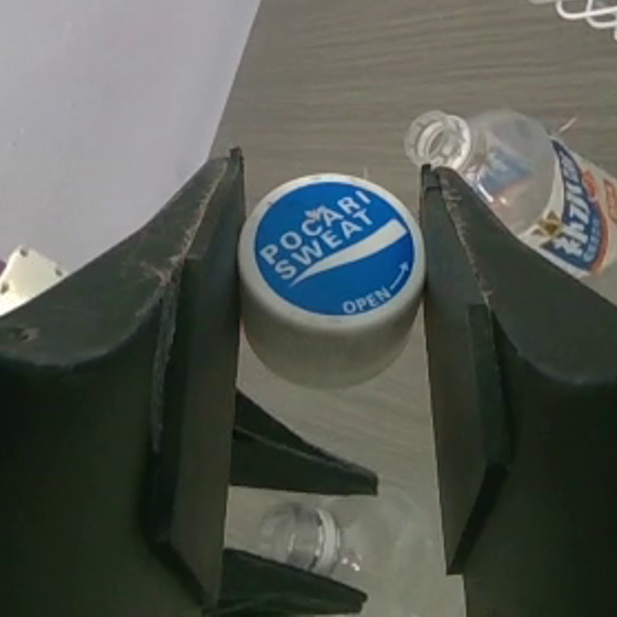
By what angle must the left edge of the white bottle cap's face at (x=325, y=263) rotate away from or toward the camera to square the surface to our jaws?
Turn it 6° away from the camera
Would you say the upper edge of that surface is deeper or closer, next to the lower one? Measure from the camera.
Deeper
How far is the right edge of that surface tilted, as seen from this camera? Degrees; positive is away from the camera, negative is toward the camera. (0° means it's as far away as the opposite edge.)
7
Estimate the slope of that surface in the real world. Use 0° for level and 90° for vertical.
53°
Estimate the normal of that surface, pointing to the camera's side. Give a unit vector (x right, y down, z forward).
x=0.08, y=-0.52, z=-0.85
